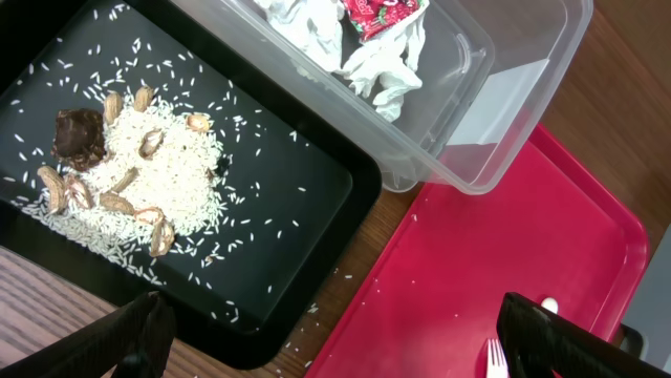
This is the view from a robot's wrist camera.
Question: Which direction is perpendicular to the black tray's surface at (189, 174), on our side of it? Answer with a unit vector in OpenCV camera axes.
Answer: [0.28, 0.00, -0.96]

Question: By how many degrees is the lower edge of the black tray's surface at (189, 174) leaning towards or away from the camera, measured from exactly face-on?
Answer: 2° towards

